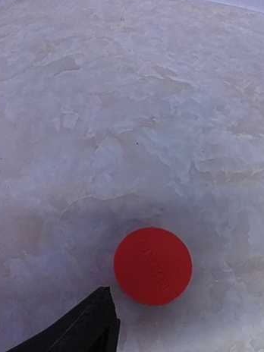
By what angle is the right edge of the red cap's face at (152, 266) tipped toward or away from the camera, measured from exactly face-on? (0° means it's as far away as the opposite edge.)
away by 3 degrees
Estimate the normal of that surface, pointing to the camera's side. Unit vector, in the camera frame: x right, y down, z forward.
[0.00, -0.44, -0.90]
